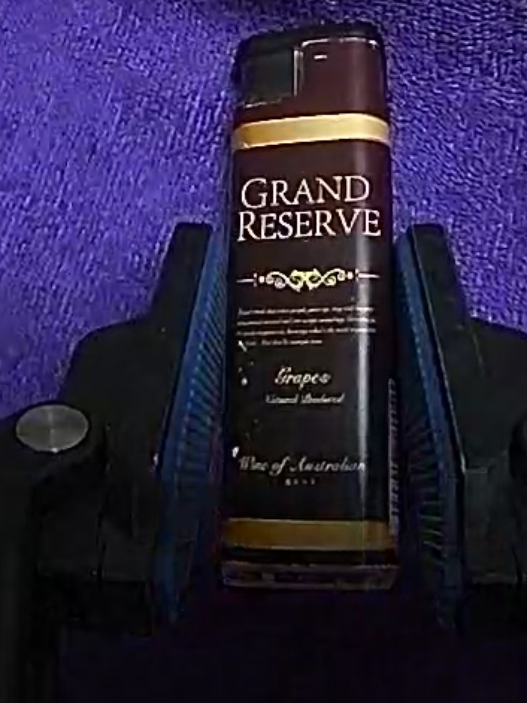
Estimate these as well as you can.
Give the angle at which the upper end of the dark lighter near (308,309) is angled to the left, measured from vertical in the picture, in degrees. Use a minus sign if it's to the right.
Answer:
-1
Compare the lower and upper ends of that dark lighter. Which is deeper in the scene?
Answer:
the upper end
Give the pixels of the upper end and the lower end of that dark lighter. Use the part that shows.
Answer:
(312,24) and (303,591)
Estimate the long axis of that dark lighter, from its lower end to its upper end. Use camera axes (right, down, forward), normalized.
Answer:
(0.03, -0.98, 0.18)
